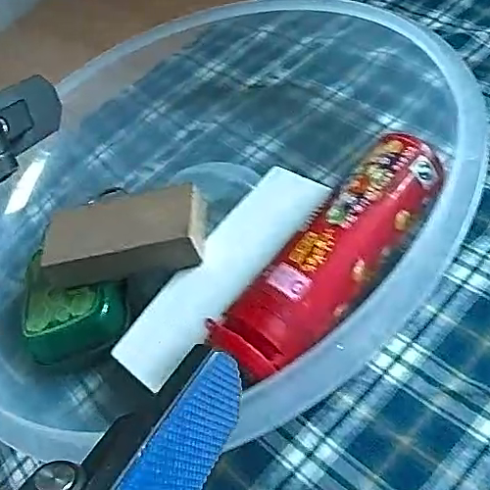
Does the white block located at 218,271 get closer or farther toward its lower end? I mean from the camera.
Closer.
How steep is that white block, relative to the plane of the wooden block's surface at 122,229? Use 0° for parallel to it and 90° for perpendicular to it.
5°.
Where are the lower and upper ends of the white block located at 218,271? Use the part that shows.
131,374 and 310,170
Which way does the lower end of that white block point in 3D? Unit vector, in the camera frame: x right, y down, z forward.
x=-0.66, y=0.71, z=-0.26
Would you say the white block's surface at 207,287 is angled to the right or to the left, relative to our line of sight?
Left.
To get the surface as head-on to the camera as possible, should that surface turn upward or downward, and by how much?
Turn it 36° down.
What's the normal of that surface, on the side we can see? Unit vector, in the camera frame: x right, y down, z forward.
x=-0.35, y=-0.59, z=-0.73
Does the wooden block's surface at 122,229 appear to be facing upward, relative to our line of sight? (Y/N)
Y
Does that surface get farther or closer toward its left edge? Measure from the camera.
Farther.
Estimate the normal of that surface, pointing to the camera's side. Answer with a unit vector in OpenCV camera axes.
x=-0.28, y=-0.63, z=-0.73
